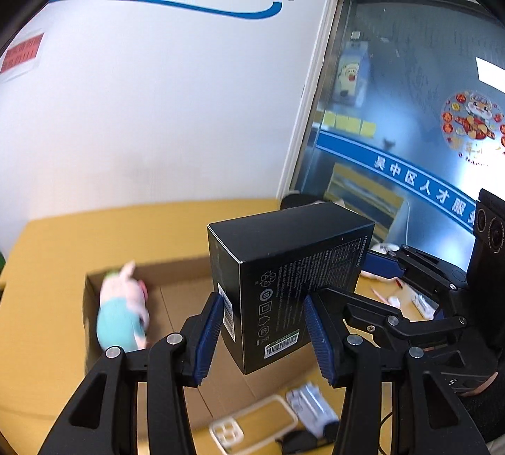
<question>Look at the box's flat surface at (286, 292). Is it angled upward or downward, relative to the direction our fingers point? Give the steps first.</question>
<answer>Normal (right, down, forward): [0.44, 0.32, -0.84]
Fingers: [0.04, -0.20, 0.98]
Result: Down.</answer>
